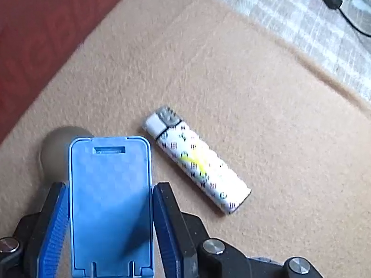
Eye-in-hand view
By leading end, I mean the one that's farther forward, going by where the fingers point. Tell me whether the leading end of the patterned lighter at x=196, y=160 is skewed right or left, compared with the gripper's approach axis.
Left

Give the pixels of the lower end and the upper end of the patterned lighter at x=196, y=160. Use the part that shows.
x=240, y=206 and x=151, y=114

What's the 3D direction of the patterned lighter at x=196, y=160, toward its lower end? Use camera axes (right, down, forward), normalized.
x=0.70, y=0.70, z=-0.15

